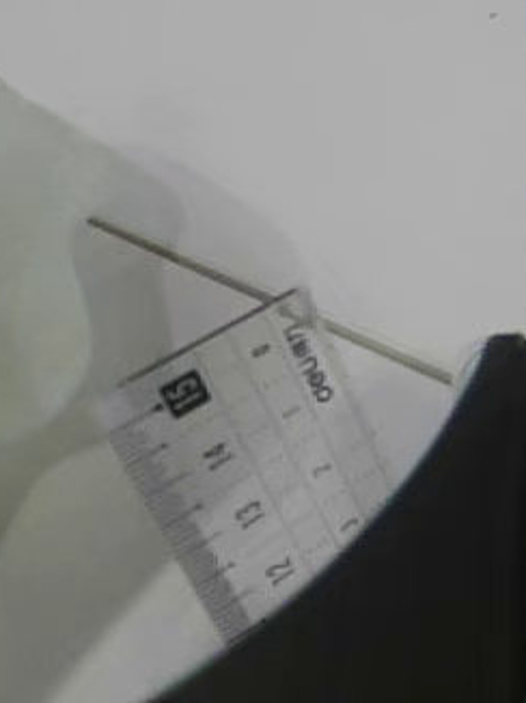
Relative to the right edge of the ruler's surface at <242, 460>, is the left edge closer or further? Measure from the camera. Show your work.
Normal (right, down, forward): [0.34, 0.24, -0.91]
Result: Closer

